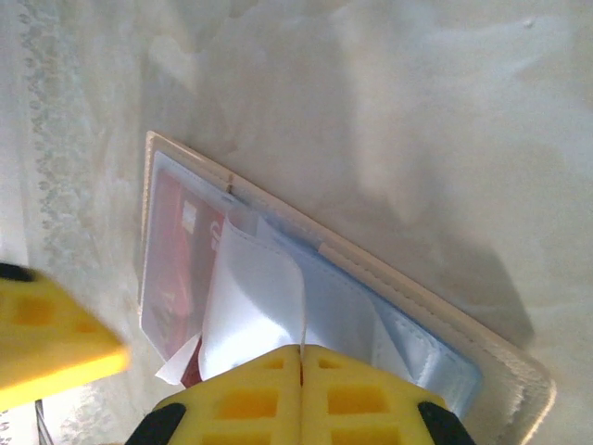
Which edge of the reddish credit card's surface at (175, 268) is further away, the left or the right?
Left.

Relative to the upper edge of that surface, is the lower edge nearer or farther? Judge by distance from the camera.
Farther.

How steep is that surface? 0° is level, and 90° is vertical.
1°.

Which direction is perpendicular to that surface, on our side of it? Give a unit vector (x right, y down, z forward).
(-0.70, 0.08, -0.71)

